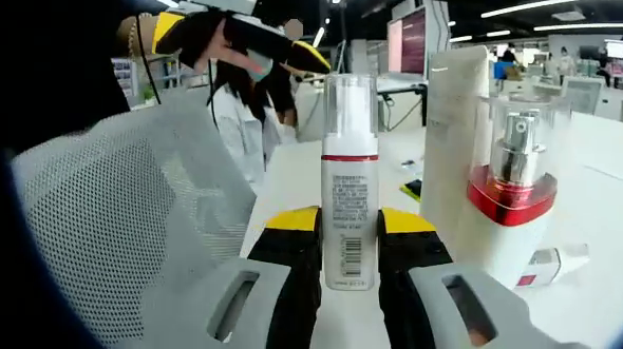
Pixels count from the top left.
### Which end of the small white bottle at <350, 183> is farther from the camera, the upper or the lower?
The lower end

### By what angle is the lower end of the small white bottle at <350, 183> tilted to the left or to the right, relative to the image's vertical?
To the left by 2°

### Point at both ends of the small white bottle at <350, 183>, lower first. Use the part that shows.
<347, 289> and <354, 74>

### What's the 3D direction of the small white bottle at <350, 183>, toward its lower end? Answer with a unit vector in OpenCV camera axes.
[-0.02, 0.98, 0.21]

